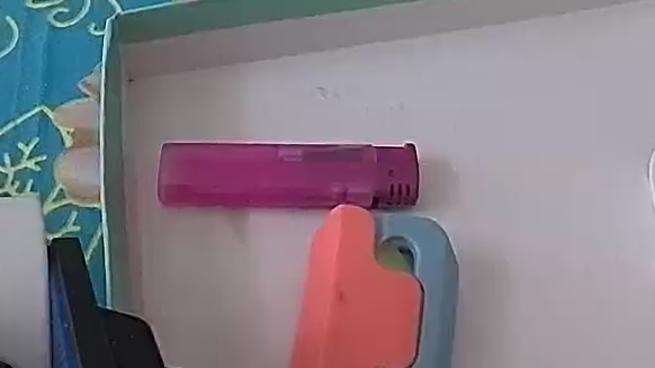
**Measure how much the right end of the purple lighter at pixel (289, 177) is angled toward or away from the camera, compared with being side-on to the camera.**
2 deg away from the camera

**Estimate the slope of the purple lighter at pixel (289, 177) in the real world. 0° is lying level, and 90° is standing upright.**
3 deg

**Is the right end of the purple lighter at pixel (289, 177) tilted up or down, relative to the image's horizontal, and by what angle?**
1 deg down

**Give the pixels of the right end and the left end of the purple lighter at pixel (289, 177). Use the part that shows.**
(420, 177) and (157, 173)

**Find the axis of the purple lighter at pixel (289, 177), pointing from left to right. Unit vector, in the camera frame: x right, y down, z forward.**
x=1.00, y=0.02, z=0.10

